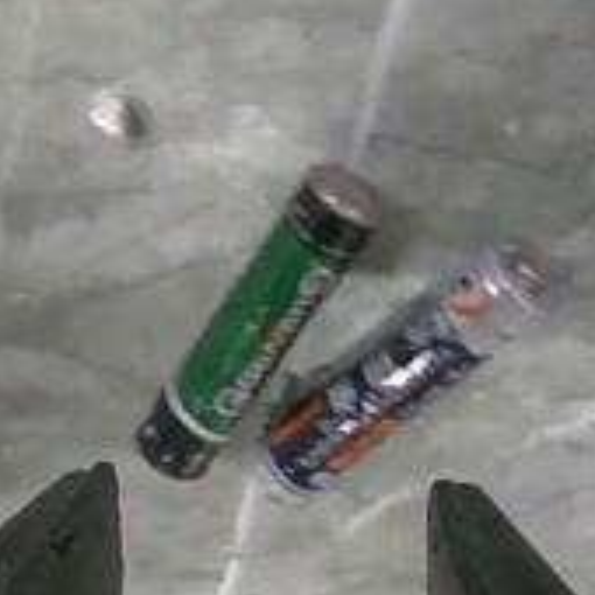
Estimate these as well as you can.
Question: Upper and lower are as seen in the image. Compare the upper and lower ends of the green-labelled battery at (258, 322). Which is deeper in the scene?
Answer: lower

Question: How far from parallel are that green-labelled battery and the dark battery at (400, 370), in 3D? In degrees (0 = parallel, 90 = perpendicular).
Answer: 13°

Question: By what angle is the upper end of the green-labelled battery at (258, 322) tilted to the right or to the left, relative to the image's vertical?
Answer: 34° right

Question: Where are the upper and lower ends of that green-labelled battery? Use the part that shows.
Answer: (357, 176) and (158, 470)

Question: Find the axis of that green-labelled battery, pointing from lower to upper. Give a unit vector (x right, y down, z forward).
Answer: [0.49, -0.71, -0.51]

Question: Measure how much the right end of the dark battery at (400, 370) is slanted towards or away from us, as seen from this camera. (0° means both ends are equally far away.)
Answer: 30° towards

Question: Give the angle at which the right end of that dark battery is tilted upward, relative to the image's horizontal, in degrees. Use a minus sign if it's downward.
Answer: 38

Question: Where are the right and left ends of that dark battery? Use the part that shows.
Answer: (535, 266) and (266, 474)

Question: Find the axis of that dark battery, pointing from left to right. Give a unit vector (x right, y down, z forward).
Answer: [0.65, -0.56, -0.51]

